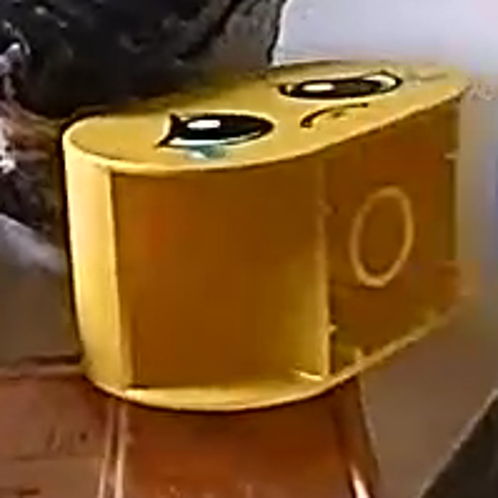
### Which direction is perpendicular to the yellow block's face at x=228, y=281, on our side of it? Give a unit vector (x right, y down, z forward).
(0.05, 0.36, -0.93)

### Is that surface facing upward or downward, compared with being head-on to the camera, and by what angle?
Down by 22 degrees

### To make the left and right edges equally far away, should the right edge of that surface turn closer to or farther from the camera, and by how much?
Turn it closer to the camera by 2 degrees

